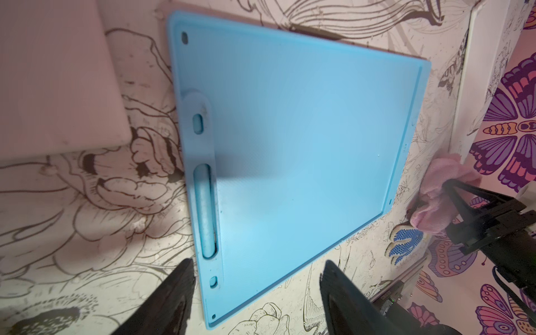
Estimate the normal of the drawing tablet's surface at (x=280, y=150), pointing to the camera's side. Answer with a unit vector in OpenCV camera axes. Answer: (0.56, 0.32, -0.76)
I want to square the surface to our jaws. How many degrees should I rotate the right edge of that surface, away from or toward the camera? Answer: Turn it 32° toward the camera
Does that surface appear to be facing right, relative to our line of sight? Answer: Yes
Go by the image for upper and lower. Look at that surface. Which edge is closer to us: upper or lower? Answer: Upper
